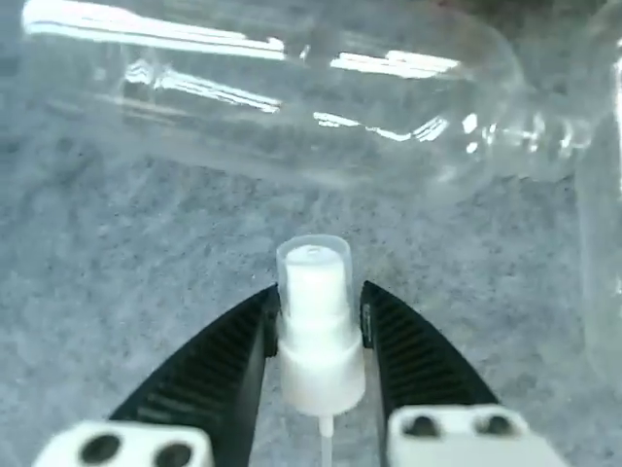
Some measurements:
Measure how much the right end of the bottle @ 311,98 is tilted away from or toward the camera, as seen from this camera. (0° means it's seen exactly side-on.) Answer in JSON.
{"direction": "toward", "degrees": 4}

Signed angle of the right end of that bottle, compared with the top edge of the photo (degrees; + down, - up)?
7

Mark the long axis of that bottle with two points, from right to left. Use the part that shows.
590,133 and 22,62

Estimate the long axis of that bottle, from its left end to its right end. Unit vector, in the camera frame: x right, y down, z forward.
[0.99, 0.13, -0.01]

